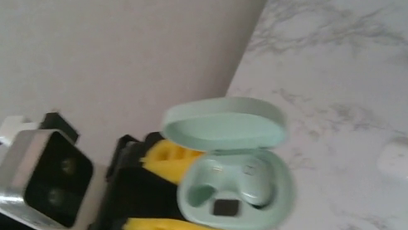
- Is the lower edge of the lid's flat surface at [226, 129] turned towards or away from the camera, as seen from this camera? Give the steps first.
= Normal (right, down, forward): [-0.16, 0.88, -0.44]
Result: Away from the camera
